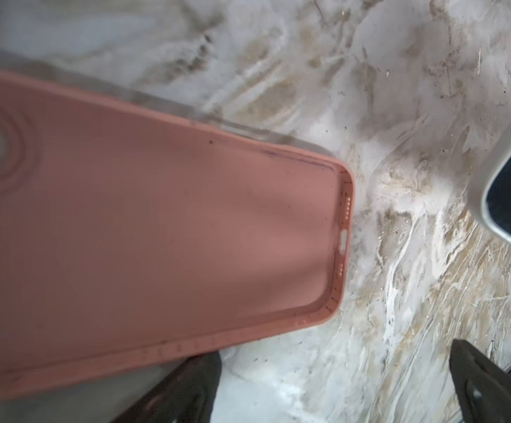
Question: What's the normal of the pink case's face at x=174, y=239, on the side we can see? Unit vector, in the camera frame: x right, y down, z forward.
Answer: [0.35, 0.07, -0.93]

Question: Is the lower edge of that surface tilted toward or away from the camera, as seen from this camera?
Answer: Away from the camera

